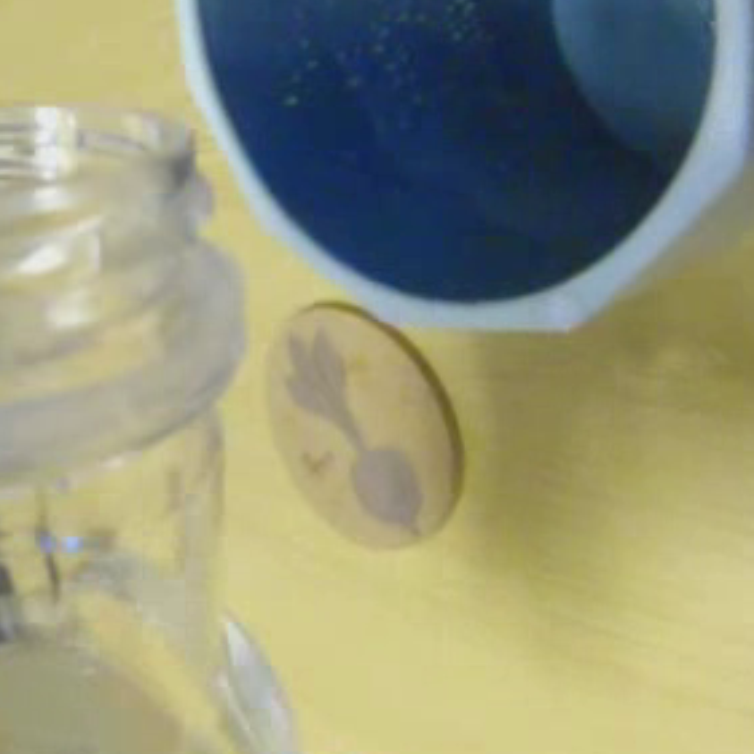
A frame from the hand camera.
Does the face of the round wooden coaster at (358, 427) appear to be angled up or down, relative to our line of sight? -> Down
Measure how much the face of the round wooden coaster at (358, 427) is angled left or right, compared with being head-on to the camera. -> Left by 45°
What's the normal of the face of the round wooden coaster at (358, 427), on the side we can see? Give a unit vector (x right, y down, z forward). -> [-0.67, 0.22, -0.71]
